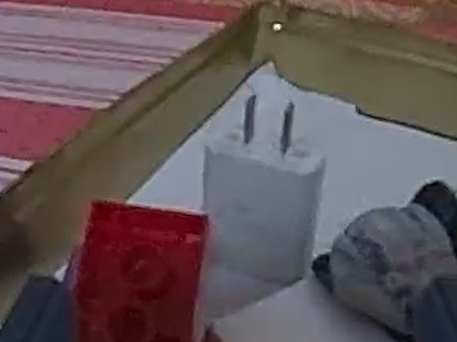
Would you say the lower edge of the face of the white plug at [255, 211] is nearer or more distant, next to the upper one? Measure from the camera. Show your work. Normal (right, down, forward): [-0.36, 0.42, -0.83]
Result: More distant.
